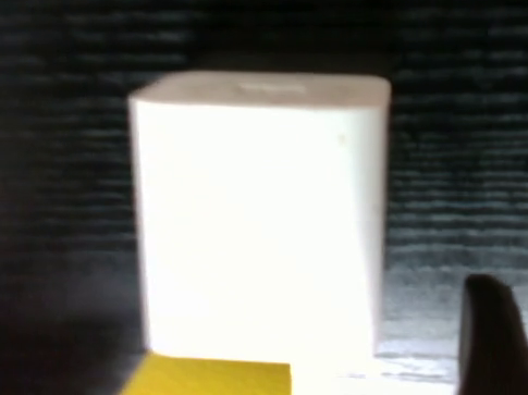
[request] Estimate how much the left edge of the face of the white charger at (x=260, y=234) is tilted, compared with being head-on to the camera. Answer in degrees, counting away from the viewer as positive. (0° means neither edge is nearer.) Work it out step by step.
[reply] Normal (right, down, forward): [-0.18, 0.34, -0.92]
Result: 11
